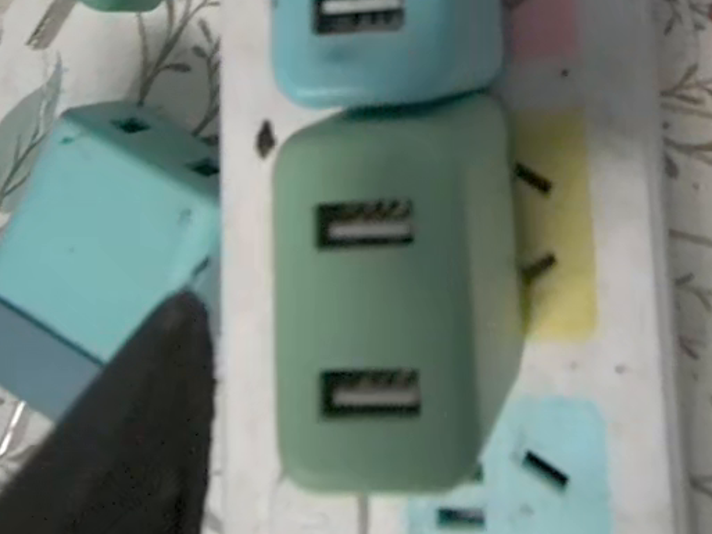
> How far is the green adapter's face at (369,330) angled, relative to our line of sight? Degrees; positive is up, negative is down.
-18
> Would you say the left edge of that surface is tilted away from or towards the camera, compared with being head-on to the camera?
Away
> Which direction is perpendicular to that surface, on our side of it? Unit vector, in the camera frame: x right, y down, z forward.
(-0.29, 0.24, -0.93)
